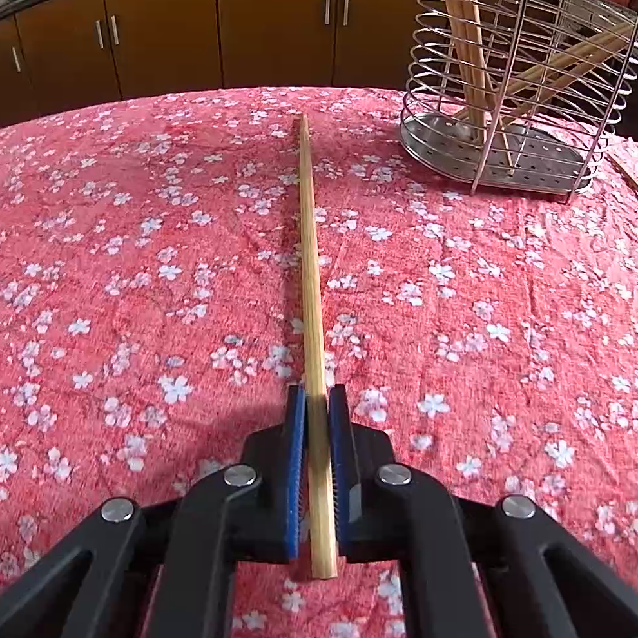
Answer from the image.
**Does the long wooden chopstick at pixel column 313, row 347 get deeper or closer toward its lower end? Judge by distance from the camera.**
closer

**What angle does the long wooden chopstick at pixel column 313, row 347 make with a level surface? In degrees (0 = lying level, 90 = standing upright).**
0°

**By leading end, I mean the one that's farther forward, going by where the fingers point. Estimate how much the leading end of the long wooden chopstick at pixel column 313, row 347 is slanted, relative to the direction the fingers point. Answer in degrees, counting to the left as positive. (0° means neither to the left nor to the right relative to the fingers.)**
3

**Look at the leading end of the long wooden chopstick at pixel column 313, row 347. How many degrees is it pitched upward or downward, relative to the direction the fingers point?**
up by 36°

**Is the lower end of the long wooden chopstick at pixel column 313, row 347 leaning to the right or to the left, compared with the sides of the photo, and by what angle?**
right by 3°

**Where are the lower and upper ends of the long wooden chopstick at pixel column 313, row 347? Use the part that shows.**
column 325, row 578 and column 303, row 114

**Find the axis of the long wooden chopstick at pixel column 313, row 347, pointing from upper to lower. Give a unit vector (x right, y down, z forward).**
[0.05, 0.81, -0.59]

